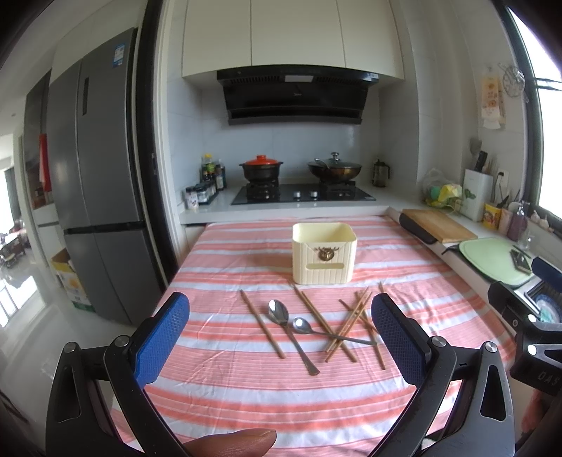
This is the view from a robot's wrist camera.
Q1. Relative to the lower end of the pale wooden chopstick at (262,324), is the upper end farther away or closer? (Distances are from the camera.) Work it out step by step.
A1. Ends: upper (240,289); lower (284,358)
Axis, lower to upper (right, down, forward): x=-0.46, y=-0.34, z=0.82
Result: farther away

